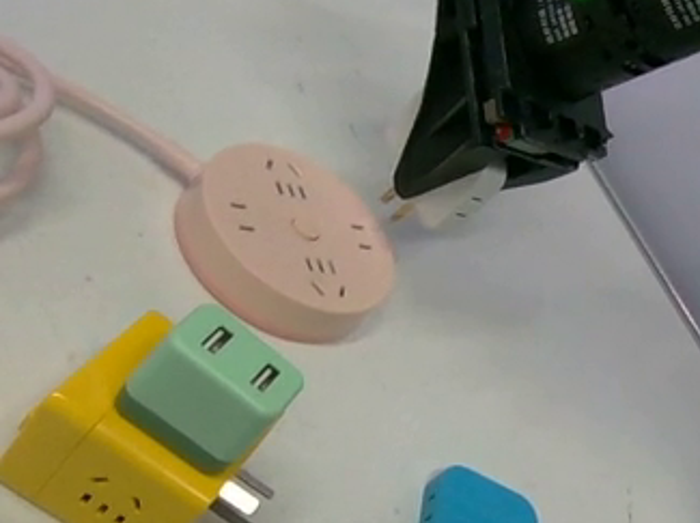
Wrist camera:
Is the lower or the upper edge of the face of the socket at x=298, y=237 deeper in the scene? Upper
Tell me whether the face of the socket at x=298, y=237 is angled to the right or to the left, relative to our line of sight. Right
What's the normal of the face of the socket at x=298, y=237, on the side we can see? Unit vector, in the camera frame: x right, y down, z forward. x=0.53, y=-0.55, z=-0.65
